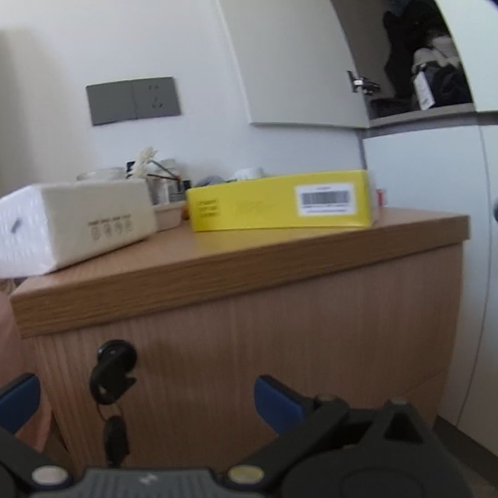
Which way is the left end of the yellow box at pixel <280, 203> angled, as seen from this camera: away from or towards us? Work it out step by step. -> Ends: left <188, 213>; right <370, 198>
Axis, right to left (right, down, forward): x=-0.87, y=0.02, z=0.50
Result: Away.
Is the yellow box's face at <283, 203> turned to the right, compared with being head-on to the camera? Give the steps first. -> Normal (right, down, forward): x=-0.48, y=0.21, z=-0.85
Result: No.
